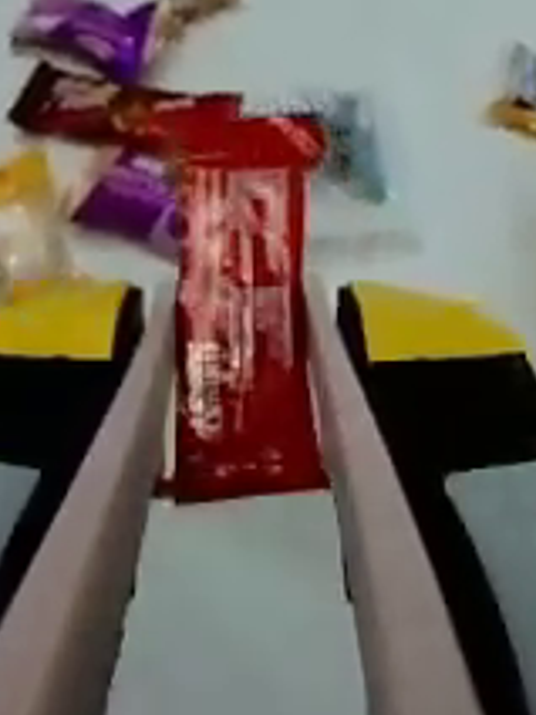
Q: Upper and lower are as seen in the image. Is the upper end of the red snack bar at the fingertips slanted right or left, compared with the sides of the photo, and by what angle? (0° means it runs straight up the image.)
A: 1 deg right
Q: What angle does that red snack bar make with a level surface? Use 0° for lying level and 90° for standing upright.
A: 12 deg
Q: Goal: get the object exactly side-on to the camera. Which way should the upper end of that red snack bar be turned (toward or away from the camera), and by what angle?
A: turn it 7 deg toward the camera
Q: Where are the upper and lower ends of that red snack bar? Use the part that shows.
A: (245,168) and (241,503)
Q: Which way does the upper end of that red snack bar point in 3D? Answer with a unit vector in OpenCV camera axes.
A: (0.00, -1.00, 0.08)
